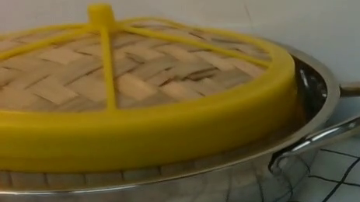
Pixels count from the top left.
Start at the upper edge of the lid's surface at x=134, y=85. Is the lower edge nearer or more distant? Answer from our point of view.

Nearer

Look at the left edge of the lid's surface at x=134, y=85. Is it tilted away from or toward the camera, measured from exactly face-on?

Away from the camera

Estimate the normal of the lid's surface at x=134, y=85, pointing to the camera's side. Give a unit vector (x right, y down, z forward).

[-0.09, -0.93, -0.35]

